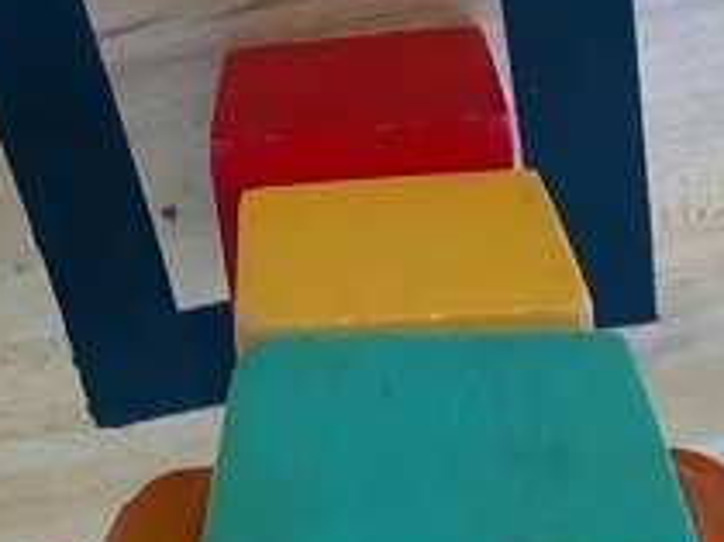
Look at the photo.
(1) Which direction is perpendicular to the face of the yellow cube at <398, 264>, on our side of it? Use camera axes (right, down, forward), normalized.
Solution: (-0.05, -0.87, -0.48)
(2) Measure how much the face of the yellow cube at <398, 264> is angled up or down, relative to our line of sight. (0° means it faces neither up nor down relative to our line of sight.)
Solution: Up by 61 degrees.
